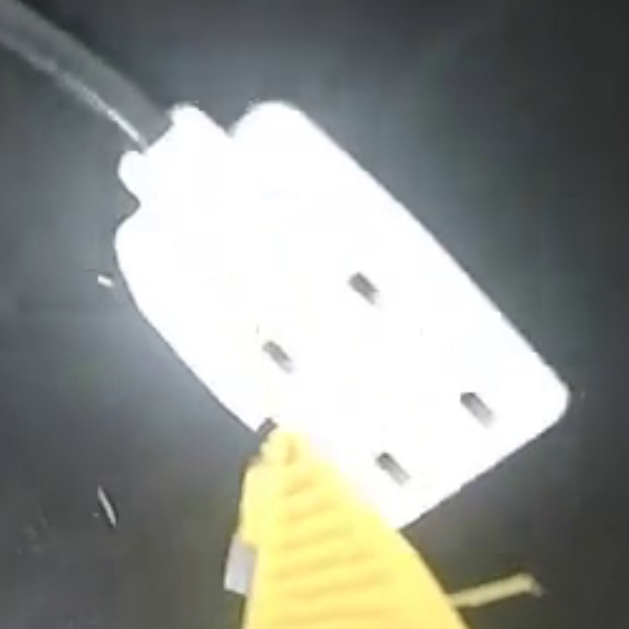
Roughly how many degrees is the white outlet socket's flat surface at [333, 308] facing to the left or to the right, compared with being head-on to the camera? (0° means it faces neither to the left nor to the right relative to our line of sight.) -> Right by 10°
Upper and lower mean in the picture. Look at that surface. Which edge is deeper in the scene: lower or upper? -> Lower
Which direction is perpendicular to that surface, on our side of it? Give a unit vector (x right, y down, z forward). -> [0.14, 0.45, -0.88]
